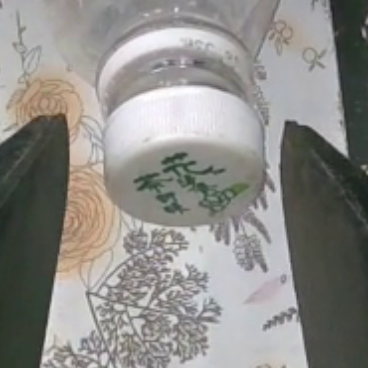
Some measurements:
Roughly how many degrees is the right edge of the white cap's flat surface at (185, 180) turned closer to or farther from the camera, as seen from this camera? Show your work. Normal (right, down, forward): (0.06, 0.78, -0.62)
Result: 5° farther.
